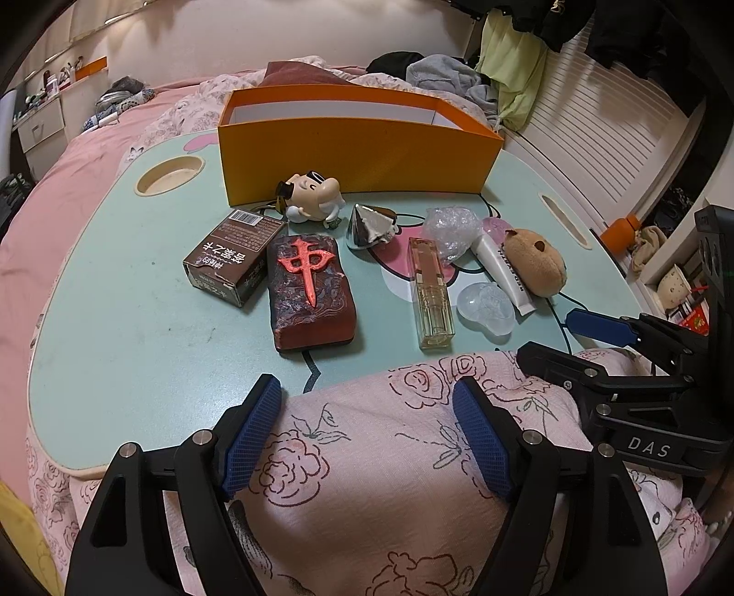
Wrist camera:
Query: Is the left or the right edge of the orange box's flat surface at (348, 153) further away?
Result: the right edge
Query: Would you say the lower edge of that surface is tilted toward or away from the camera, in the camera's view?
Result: away from the camera
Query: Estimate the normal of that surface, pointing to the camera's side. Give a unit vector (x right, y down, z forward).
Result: [0.29, 0.80, -0.52]
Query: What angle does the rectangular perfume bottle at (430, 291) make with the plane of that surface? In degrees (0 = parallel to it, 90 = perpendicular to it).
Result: 74 deg
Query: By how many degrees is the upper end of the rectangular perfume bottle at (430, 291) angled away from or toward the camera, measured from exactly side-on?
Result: away from the camera by 36 deg
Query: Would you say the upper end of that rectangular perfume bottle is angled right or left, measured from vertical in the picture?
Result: left
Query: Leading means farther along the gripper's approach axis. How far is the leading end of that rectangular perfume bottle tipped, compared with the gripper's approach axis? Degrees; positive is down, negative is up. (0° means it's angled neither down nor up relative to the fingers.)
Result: -43
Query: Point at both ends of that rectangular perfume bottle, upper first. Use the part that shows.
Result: (421, 236) and (438, 347)
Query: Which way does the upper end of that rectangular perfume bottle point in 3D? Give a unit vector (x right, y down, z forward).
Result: [0.00, -0.83, 0.56]
